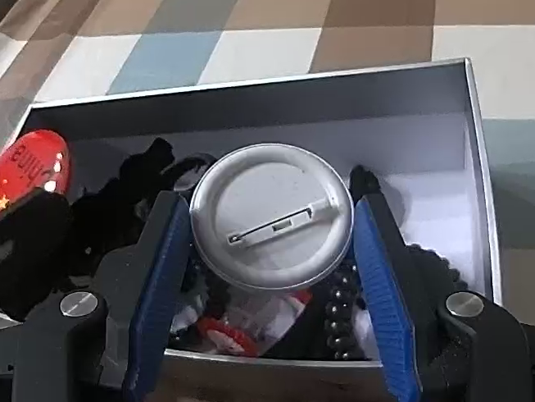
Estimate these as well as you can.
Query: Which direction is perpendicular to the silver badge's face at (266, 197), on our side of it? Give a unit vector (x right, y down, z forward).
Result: x=-0.04, y=-0.27, z=-0.96
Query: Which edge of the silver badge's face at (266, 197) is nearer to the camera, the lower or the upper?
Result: Lower
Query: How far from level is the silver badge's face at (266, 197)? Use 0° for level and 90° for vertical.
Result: 21 degrees
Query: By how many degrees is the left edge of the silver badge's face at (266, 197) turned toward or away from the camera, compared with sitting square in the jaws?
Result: Away by 2 degrees
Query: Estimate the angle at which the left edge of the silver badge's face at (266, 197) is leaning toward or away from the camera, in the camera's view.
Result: Away by 3 degrees
